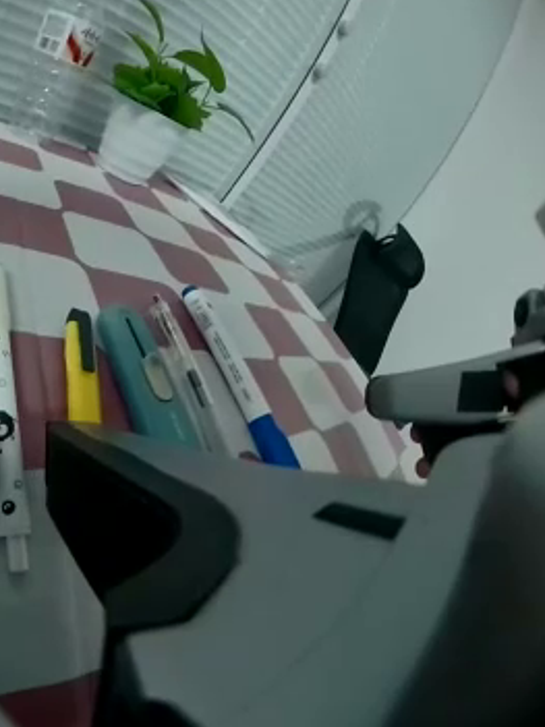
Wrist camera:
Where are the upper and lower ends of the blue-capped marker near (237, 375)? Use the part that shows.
(187, 286) and (283, 474)
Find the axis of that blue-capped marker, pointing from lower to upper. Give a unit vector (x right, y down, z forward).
[-0.49, -0.84, 0.25]
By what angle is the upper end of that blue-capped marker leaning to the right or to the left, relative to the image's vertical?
left by 27°
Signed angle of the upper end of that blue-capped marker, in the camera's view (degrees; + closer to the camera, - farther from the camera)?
-17
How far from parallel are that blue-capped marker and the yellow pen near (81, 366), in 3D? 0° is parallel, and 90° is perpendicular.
8°
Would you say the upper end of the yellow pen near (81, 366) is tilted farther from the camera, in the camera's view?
yes
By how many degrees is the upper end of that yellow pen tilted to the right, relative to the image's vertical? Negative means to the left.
-5
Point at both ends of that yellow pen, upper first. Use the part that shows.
(75, 309) and (86, 424)
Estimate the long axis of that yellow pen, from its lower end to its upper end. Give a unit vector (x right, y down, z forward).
[-0.37, -0.87, 0.32]
